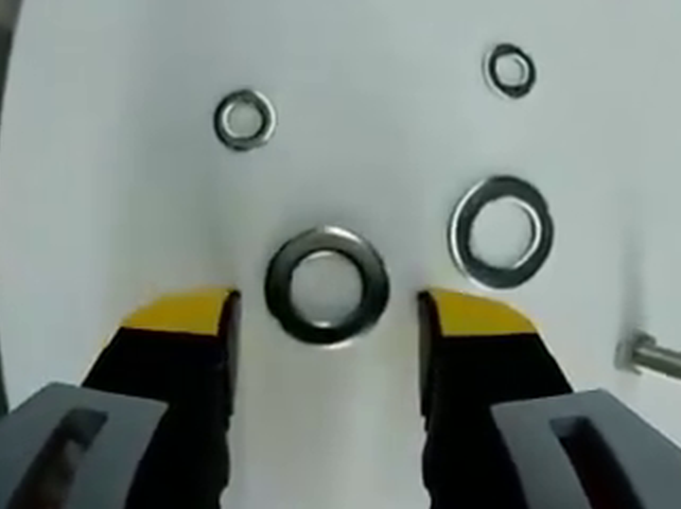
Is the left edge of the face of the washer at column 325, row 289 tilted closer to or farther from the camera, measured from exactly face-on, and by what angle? 0°
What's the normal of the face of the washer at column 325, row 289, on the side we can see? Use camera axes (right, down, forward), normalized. x=0.03, y=0.06, z=-1.00
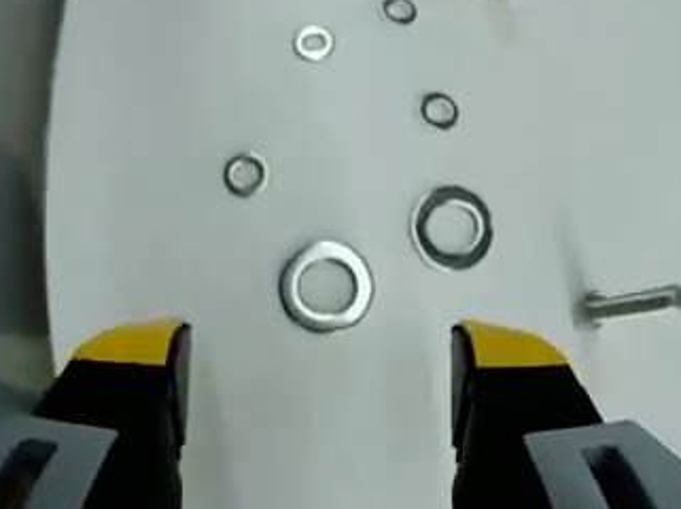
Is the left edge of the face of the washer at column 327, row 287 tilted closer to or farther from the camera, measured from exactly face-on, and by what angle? 2° closer
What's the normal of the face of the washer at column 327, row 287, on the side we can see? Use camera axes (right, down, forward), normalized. x=0.06, y=-0.15, z=-0.99
